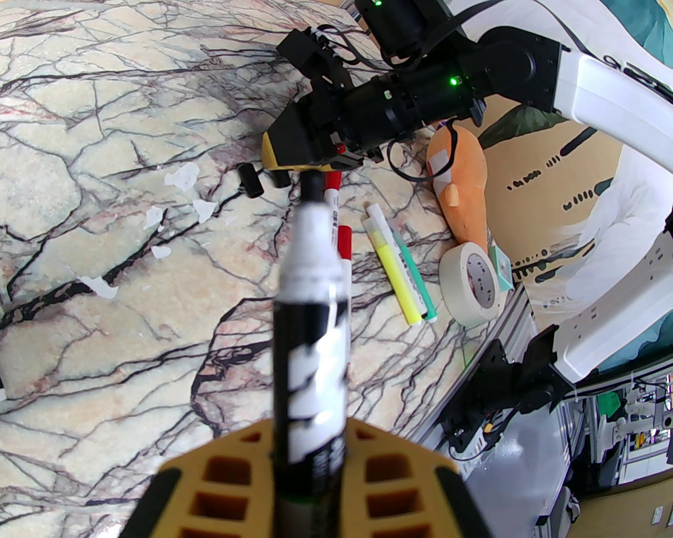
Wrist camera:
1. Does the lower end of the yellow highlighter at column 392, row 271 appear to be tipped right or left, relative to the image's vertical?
right
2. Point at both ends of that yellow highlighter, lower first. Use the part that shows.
column 416, row 323 and column 367, row 218
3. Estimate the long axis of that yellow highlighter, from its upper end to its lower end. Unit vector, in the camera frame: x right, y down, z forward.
[0.42, 0.91, -0.04]
